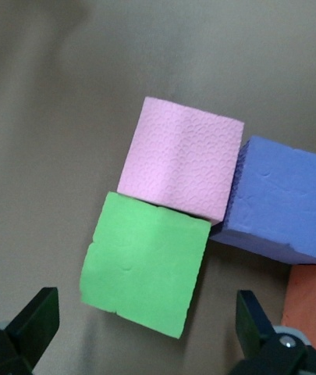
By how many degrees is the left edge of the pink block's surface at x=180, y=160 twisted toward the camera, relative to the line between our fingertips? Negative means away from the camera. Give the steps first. Normal (right, down, forward): x=0.02, y=-0.24, z=-0.97
Line between the fingertips: x=1.00, y=-0.02, z=-0.03
Result: 4
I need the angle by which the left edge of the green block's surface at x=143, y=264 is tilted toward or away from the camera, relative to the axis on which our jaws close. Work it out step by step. Normal (right, down, forward): x=0.01, y=-0.23, z=-0.97
Line between the fingertips: x=1.00, y=-0.02, z=-0.03
Result: 3 degrees toward
